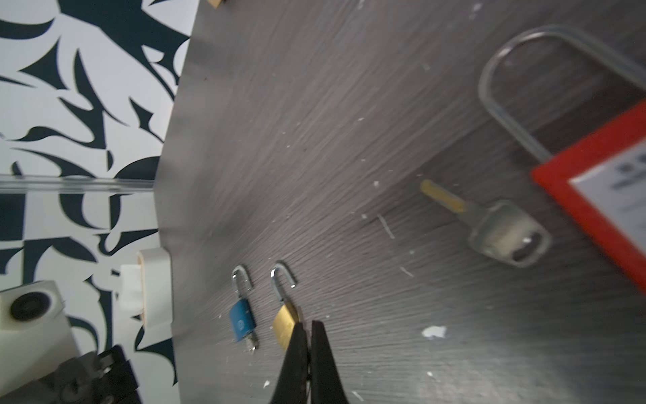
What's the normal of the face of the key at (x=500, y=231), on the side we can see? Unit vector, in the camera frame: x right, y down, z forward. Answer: (-0.71, 0.04, -0.70)
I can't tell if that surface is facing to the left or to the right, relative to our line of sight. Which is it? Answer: left
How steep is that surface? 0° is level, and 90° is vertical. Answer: 1°
